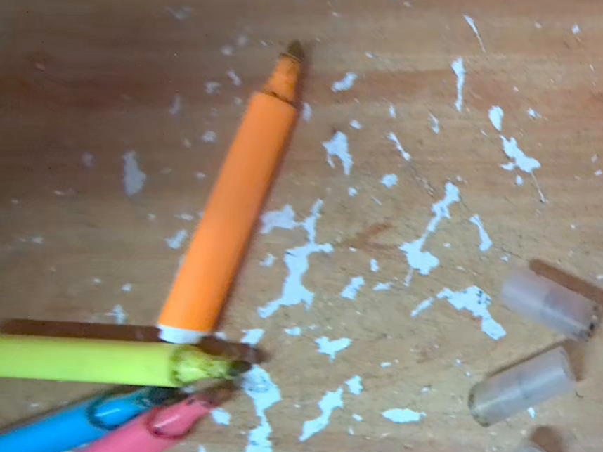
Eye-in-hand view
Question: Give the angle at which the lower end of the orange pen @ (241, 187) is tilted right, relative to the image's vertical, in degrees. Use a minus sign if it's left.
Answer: -22

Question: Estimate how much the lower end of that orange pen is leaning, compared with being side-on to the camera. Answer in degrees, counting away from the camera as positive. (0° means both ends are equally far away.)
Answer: -3

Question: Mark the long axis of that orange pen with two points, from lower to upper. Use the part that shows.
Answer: (178, 343) and (299, 43)

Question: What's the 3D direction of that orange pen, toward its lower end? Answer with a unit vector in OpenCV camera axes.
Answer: x=-0.32, y=0.95, z=-0.02

